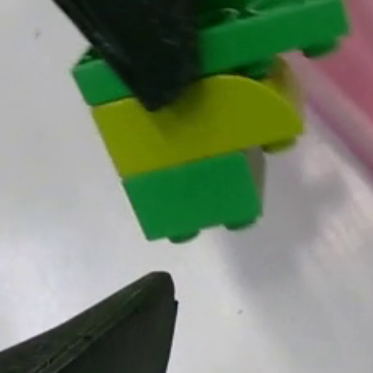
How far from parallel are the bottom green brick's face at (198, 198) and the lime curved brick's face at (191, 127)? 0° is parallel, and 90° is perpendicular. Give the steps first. Normal (right, down, forward): [-0.17, 0.47, -0.87]
Other normal: [-0.17, 0.48, -0.86]
Result: 1 degree
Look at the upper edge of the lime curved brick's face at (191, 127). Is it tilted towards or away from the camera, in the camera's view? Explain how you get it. Normal (right, down, forward): [-0.17, 0.48, -0.86]
Result: Towards
